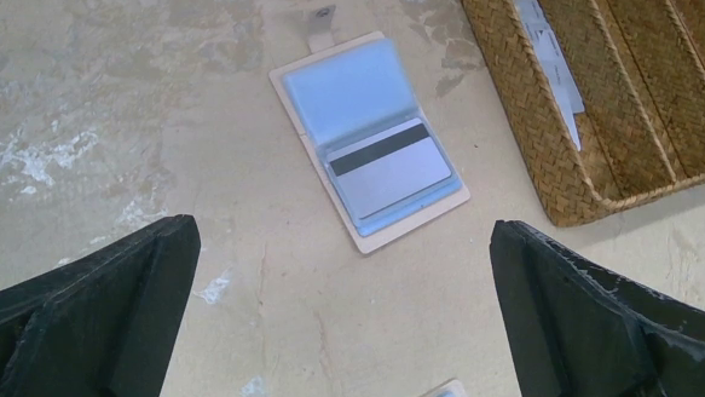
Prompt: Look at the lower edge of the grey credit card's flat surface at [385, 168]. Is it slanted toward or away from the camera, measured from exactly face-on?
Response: toward

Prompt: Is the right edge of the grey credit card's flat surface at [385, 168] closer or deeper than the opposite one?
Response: deeper

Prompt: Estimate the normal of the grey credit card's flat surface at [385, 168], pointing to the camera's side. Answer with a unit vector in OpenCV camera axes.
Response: x=0.21, y=-0.26, z=-0.94

